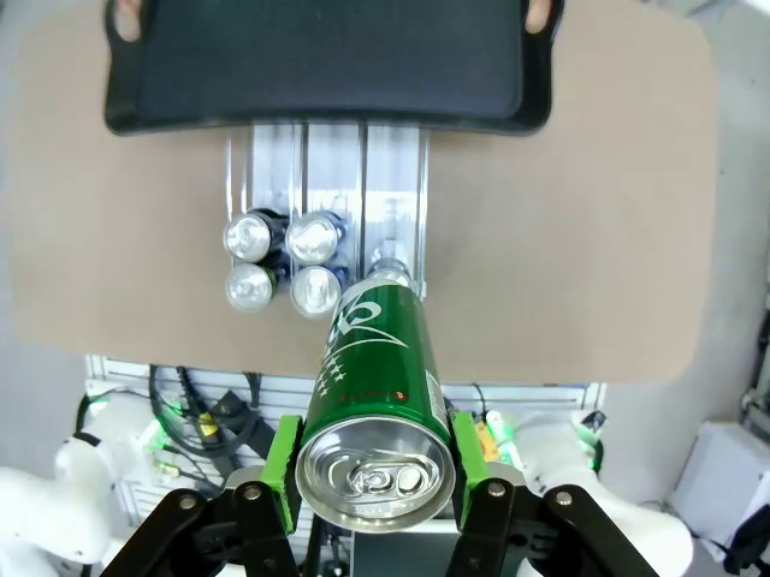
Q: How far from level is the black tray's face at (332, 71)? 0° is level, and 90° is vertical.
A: 1 degree.
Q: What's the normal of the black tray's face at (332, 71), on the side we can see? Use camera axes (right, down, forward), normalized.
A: [-0.01, 0.17, -0.98]
